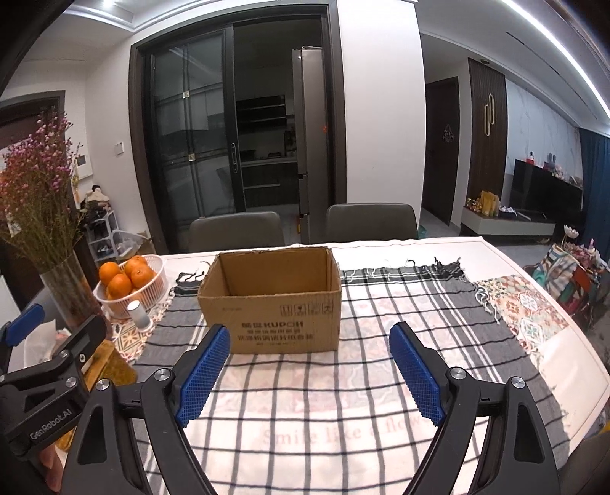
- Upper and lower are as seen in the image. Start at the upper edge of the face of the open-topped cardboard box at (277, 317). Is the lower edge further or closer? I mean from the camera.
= Further.
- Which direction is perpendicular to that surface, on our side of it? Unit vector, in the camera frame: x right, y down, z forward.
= [0.02, 0.47, -0.88]
